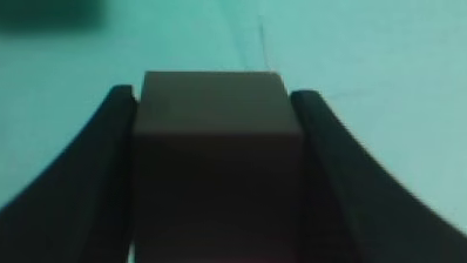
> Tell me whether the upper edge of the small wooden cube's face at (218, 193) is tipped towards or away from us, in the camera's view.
Towards us.
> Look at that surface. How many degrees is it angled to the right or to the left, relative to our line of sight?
5° to the right.
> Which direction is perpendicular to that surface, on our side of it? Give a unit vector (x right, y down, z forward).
x=0.10, y=0.42, z=-0.90
